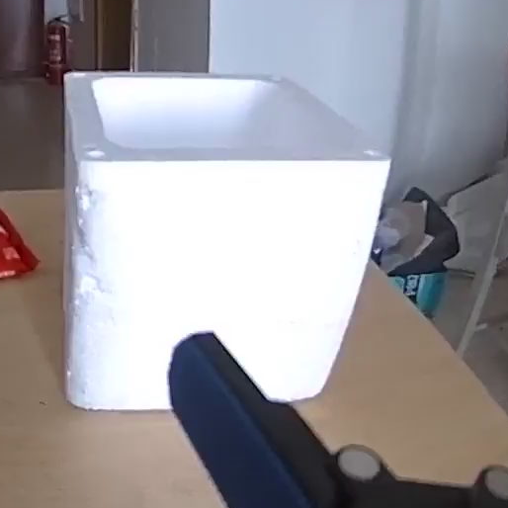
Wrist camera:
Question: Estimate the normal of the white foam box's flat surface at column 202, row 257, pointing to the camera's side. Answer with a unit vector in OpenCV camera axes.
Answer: (0.30, 0.50, -0.82)

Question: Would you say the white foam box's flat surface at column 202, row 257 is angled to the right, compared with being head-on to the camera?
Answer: yes

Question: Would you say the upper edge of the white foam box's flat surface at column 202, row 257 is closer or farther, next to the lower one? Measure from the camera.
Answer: closer

